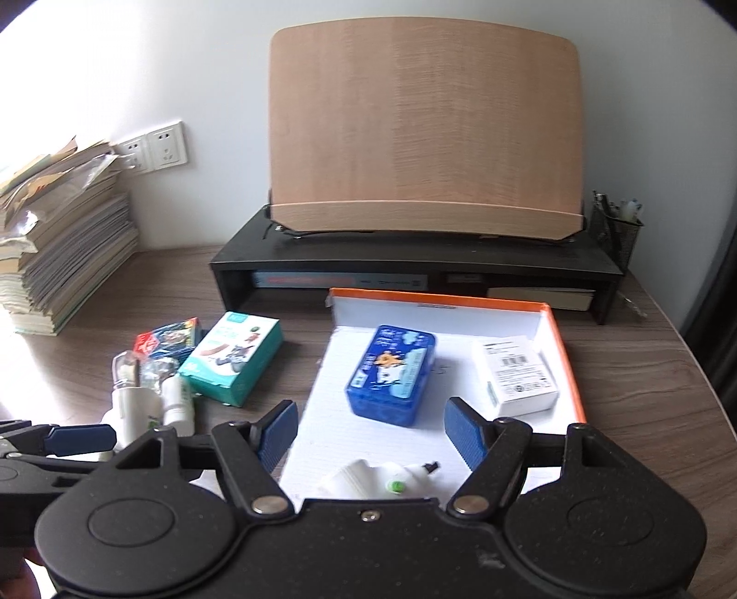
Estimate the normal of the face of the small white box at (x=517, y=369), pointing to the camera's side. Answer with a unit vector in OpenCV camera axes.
x=-0.06, y=-0.81, z=-0.59

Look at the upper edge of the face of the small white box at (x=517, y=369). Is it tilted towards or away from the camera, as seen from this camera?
Away.

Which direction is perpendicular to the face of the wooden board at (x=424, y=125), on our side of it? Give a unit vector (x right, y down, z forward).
x=-0.12, y=0.34, z=-0.93

